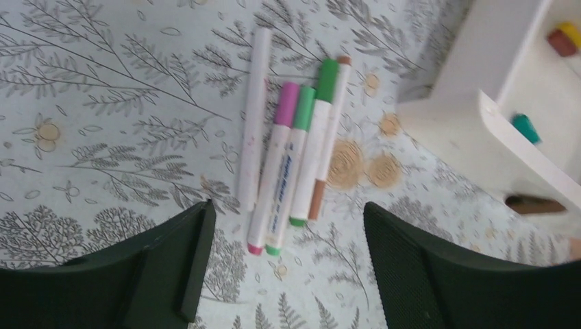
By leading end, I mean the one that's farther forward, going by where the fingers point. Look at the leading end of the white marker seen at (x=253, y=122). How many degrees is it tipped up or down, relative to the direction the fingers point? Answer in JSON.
{"direction": "up", "degrees": 42}
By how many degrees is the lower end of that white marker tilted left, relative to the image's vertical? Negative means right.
4
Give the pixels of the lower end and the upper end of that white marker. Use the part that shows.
(x=247, y=210) and (x=261, y=27)
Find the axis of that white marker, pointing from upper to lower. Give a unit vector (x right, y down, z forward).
[-0.08, 1.00, 0.03]
